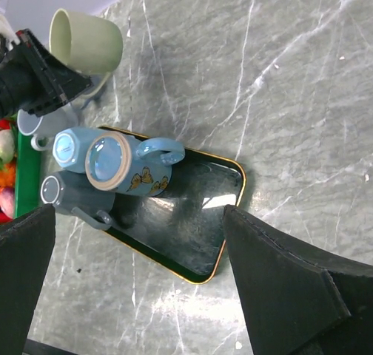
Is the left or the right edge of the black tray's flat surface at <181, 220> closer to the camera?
Right
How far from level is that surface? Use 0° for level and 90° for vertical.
1 degree
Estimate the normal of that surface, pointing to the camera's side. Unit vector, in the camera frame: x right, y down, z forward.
(-0.46, -0.13, -0.88)
